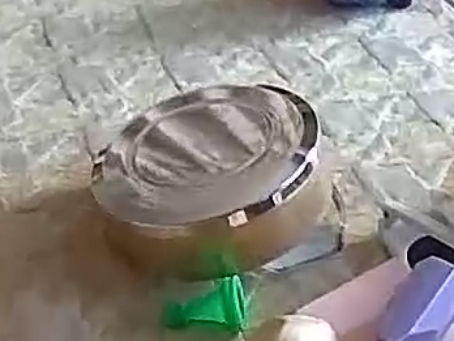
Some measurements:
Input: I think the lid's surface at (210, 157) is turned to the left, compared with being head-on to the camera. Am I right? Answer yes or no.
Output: yes
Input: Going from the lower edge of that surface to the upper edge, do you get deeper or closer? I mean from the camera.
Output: deeper
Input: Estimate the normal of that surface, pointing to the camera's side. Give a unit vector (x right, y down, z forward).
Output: (-0.22, -0.76, -0.61)
